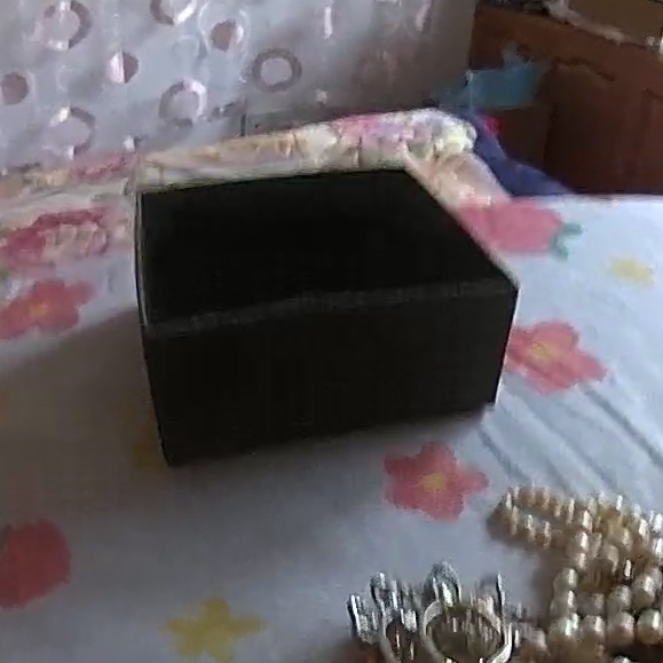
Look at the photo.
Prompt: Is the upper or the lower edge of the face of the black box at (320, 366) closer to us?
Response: The upper edge

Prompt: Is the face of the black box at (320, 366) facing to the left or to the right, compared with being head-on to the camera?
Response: To the right

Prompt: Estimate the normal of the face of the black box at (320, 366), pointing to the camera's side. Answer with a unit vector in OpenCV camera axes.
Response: [0.27, 0.53, -0.81]

